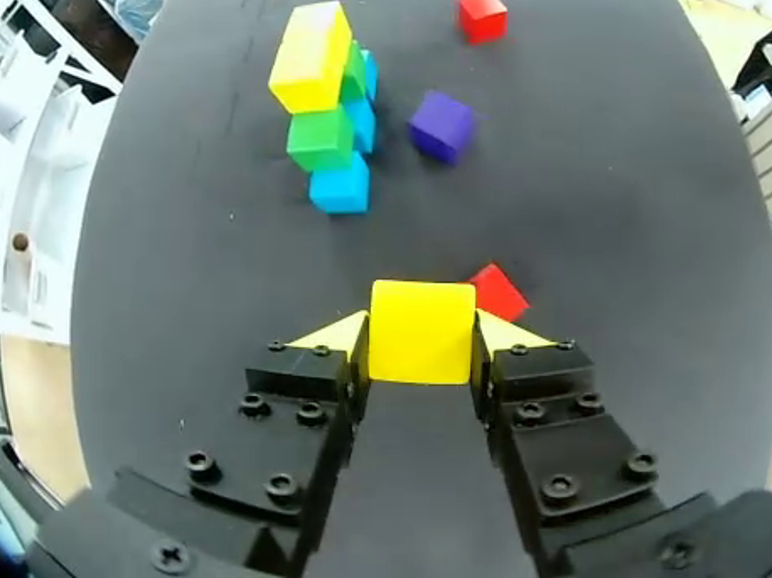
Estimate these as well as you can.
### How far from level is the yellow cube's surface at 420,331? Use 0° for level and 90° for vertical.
12°

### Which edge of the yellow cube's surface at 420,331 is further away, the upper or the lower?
the upper edge

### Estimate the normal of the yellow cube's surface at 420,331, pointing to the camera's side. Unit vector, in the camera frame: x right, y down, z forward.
(-0.11, -0.28, -0.96)

